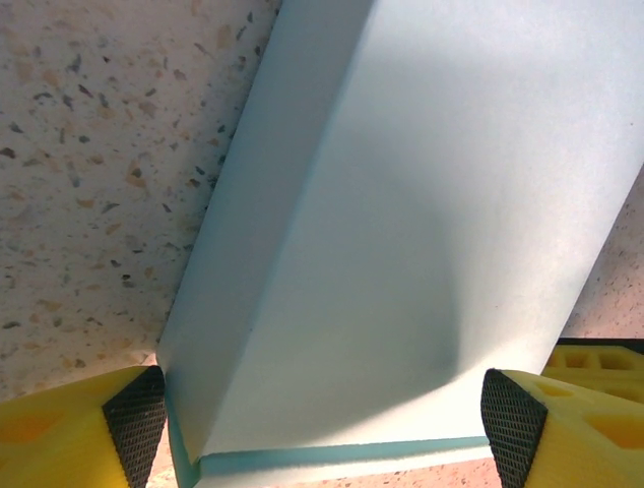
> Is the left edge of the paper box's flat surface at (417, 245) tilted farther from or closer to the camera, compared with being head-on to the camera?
Closer to the camera
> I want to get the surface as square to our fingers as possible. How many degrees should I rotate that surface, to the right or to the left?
Turn it to the left by 25°
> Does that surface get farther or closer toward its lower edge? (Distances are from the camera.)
Farther
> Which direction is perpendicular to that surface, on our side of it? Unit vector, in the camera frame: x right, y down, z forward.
(0.41, 0.32, -0.85)
